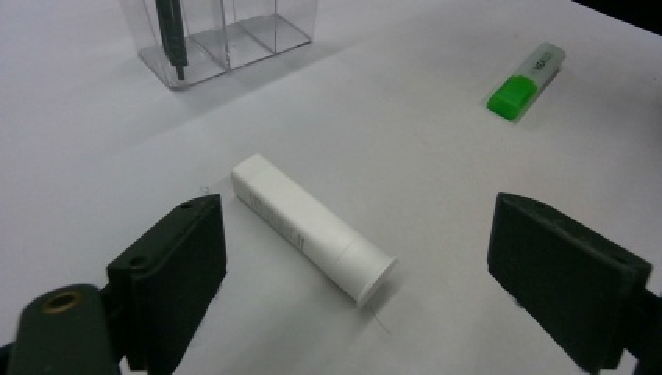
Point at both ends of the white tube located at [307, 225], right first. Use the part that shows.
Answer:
[379, 285] and [237, 165]
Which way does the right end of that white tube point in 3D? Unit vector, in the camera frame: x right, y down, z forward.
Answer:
x=0.74, y=0.57, z=-0.35
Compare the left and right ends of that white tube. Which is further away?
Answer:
the left end
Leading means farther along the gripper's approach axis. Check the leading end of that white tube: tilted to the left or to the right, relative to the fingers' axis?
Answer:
to the left
